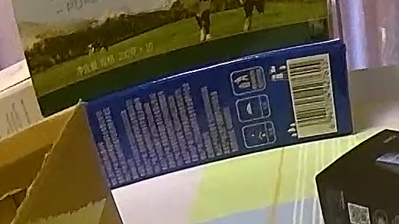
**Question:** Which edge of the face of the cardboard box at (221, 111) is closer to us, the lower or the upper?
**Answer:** The upper edge

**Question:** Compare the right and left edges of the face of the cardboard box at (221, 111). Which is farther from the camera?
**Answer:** The left edge

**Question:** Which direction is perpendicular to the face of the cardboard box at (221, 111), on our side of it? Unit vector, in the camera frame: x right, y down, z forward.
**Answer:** [-0.16, 0.36, -0.92]

